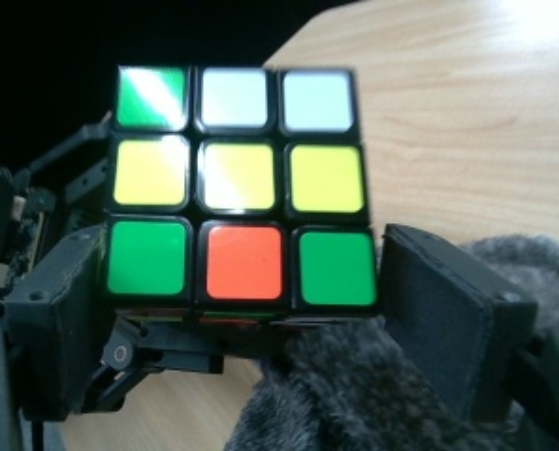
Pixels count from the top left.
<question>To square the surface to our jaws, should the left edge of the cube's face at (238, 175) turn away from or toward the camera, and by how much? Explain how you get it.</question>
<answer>Normal (right, down, forward): [0.18, -0.32, -0.93]
Line between the fingertips: [0.99, 0.01, 0.17]
Result: turn it away from the camera by 1°</answer>
